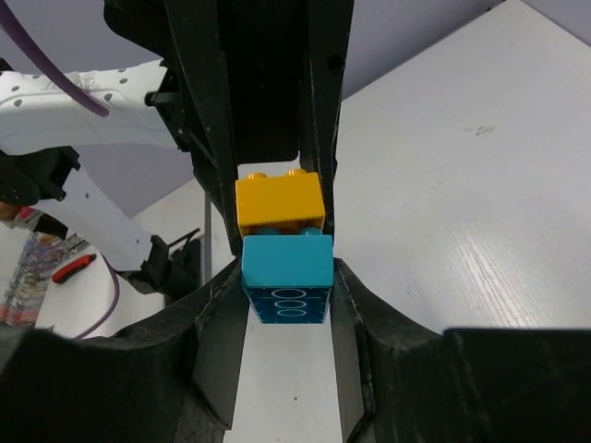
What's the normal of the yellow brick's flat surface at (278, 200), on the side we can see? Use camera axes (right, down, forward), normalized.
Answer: x=-0.03, y=-0.39, z=-0.92
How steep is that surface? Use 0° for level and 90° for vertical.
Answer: 32°
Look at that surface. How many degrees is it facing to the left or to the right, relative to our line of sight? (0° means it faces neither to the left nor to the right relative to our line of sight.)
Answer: Left by 5°
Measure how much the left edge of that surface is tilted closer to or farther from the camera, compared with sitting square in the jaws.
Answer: 0°
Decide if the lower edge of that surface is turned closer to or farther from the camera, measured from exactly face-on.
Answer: Closer
